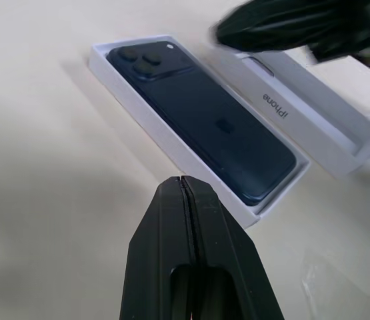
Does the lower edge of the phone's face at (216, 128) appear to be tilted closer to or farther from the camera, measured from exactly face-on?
Closer to the camera
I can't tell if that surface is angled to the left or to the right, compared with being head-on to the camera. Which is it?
To the right
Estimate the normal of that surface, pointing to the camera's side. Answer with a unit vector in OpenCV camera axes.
x=0.41, y=-0.57, z=-0.71
